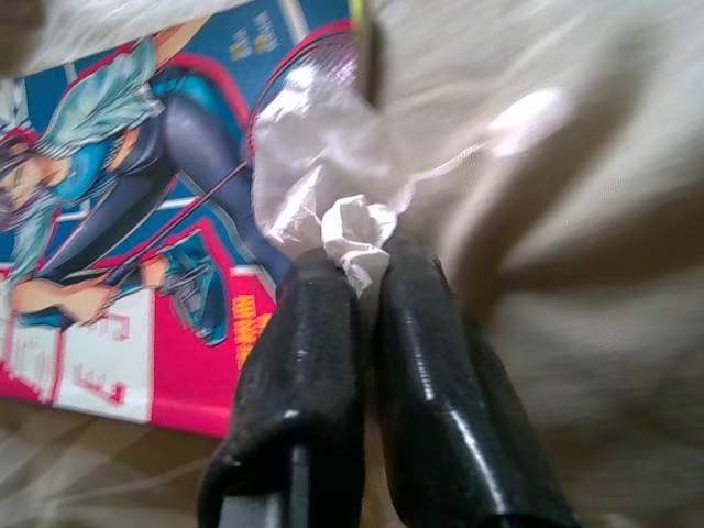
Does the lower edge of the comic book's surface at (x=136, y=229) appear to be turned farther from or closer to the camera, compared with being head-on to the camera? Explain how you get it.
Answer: Normal (right, down, forward): (-0.43, -0.26, -0.87)
Result: Closer.
